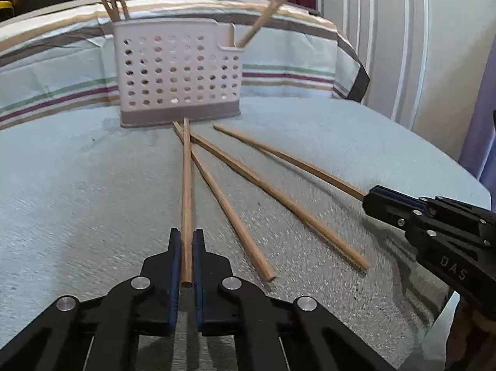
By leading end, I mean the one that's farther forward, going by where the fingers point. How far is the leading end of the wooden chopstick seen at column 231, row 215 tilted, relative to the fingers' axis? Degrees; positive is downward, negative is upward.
-17
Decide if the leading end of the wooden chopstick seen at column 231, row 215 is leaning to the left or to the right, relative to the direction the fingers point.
left
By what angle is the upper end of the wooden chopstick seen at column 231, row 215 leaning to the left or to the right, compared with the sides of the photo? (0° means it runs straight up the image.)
31 degrees left
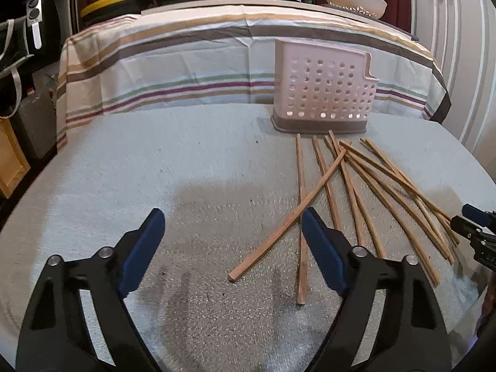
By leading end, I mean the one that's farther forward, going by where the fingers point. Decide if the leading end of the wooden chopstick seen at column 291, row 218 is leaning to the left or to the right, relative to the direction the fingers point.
right
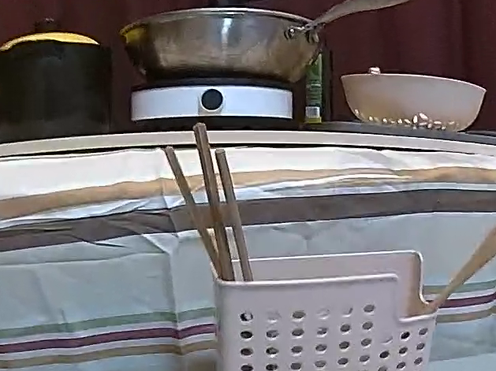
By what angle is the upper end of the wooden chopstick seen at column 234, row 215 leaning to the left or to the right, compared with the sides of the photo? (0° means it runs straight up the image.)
13 degrees left
